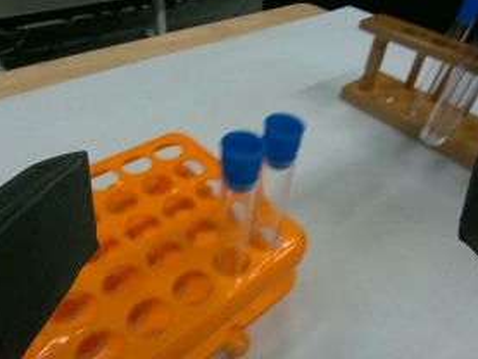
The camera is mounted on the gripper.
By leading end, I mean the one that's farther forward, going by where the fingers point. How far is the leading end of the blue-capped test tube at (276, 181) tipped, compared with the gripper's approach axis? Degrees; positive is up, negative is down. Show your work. Ends: lower (264, 250); upper (288, 114)
Axis, upper to lower (right, down, forward): [-0.06, 0.73, 0.68]
Fingers: [0.01, -0.37, 0.93]
Result: -69
